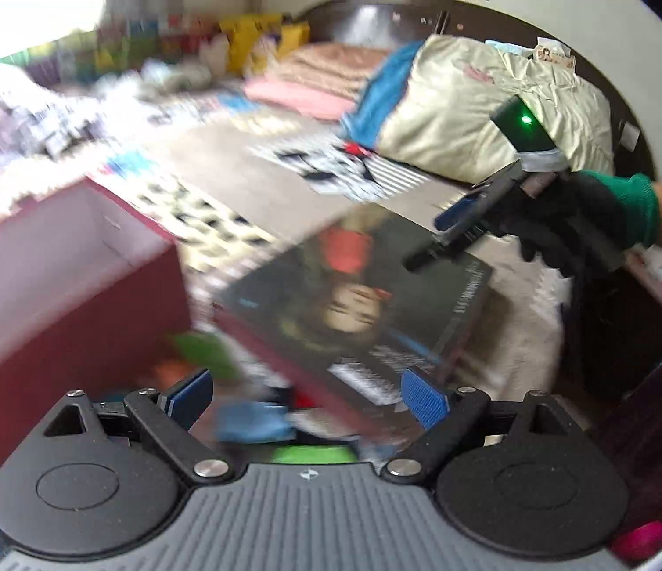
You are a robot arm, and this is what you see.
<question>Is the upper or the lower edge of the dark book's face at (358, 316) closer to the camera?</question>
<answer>Lower</answer>
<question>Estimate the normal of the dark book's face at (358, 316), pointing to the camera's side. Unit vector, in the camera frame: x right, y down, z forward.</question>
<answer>(0.14, -0.74, -0.66)</answer>
